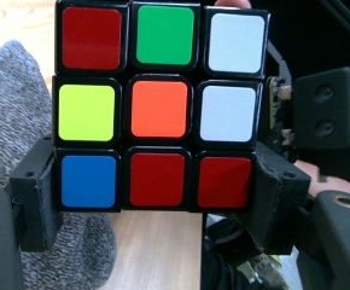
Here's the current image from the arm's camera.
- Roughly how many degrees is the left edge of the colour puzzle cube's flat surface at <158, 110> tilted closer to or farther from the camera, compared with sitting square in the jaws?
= closer to the camera by 1°
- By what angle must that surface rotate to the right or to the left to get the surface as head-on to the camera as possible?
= turn it to the left by 10°
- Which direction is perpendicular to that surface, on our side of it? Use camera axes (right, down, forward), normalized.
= [0.23, 0.17, -0.96]
